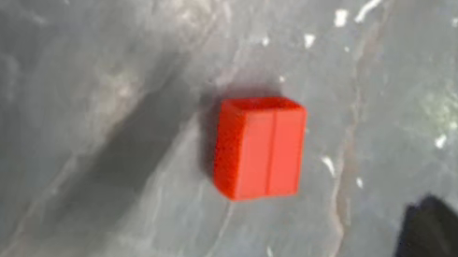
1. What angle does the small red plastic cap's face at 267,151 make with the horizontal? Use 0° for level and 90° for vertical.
3 degrees.
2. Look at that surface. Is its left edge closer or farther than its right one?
Closer.
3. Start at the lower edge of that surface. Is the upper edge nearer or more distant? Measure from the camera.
Nearer.
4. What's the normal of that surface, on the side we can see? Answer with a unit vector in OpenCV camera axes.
[0.53, 0.38, -0.76]
